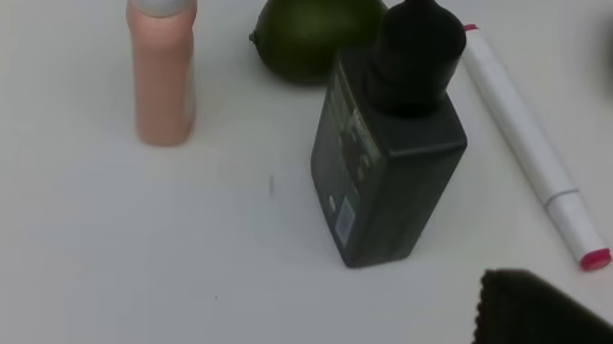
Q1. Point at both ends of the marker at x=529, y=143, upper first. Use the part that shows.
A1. x=463, y=27 and x=599, y=268

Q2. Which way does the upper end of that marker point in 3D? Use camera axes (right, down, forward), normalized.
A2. (-0.29, -0.84, 0.47)

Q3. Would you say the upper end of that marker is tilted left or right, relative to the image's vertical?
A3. left

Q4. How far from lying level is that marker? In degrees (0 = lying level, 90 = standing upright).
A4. 1°

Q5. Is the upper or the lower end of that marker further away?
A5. upper

